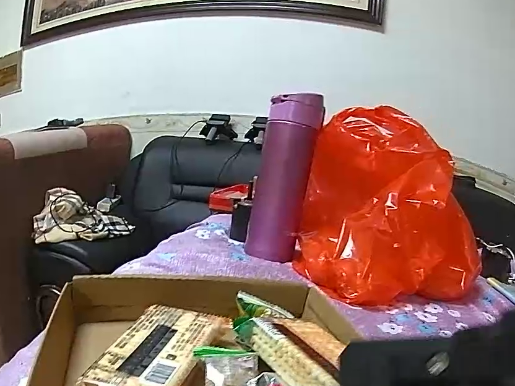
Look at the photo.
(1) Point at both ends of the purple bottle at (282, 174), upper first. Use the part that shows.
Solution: (296, 89) and (268, 260)
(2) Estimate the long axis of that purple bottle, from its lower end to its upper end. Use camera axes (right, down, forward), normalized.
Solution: x=0.15, y=-0.99, z=-0.01
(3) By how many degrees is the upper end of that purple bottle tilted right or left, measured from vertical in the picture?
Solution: 9 deg right
